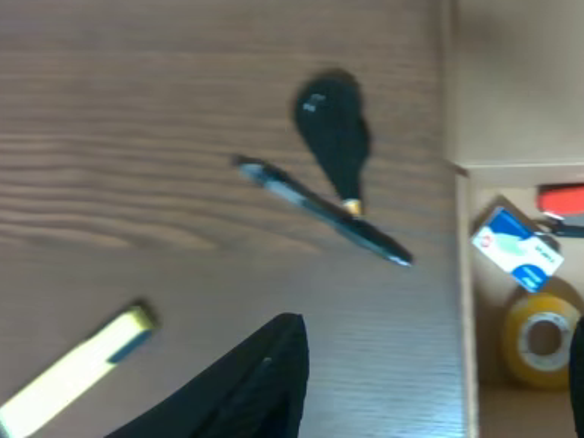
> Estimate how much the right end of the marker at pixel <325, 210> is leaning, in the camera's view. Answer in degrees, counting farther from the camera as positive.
-16
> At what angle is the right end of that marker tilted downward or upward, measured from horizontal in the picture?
31 deg down
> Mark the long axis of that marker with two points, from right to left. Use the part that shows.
<411, 262> and <235, 155>
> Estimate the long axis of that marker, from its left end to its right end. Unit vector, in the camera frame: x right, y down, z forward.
(0.80, 0.52, -0.31)
